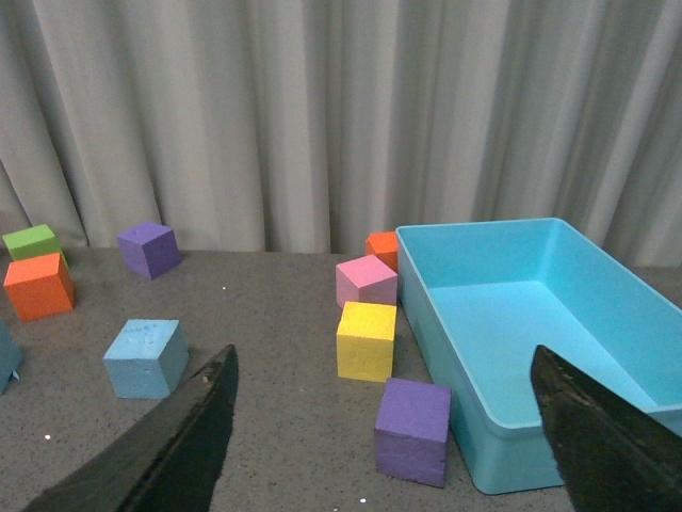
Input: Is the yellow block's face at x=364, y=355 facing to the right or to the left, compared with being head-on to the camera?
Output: Left.
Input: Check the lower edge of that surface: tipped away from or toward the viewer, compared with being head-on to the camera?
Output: Away.
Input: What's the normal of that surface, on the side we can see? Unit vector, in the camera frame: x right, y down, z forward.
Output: [-0.18, 0.54, -0.82]
